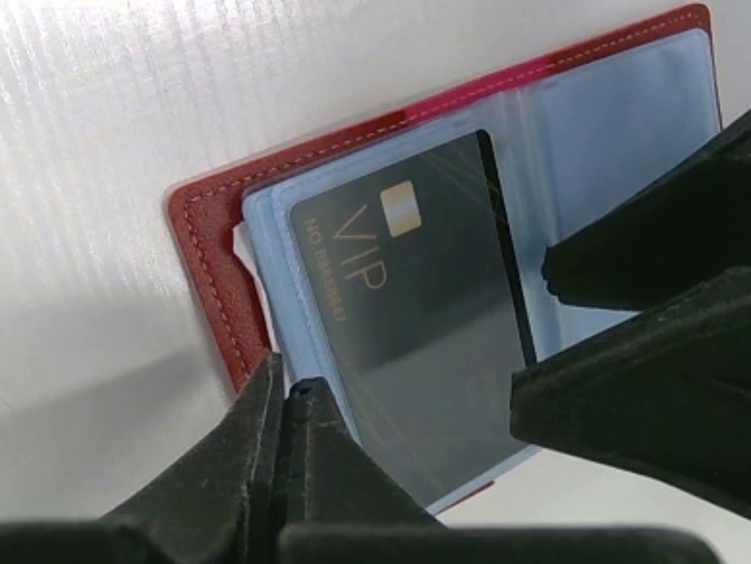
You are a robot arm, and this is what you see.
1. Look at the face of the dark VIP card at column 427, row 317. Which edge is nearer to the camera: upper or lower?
the upper edge
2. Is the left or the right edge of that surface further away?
the right edge
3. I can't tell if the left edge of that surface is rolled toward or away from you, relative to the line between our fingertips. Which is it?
toward me
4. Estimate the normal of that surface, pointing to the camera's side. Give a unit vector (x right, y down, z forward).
x=0.49, y=0.17, z=-0.86
